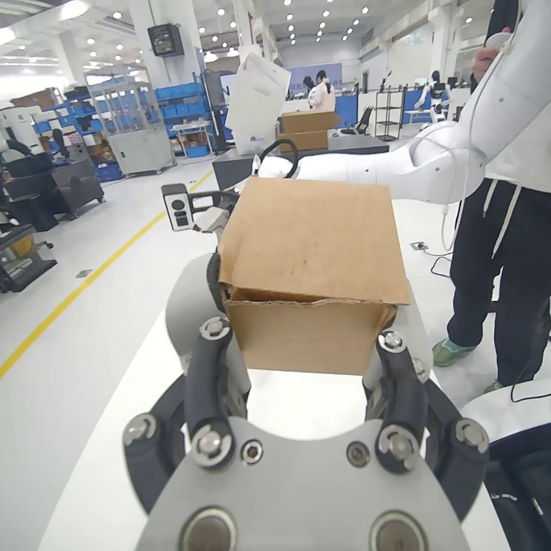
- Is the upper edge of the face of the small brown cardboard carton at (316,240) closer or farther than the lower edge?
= Farther.
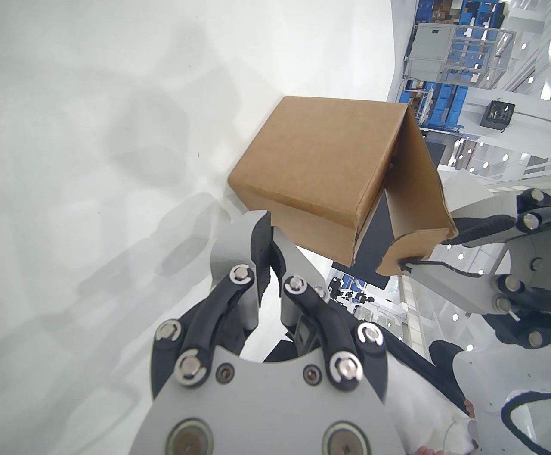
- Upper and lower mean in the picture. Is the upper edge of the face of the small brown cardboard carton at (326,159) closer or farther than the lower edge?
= Farther.
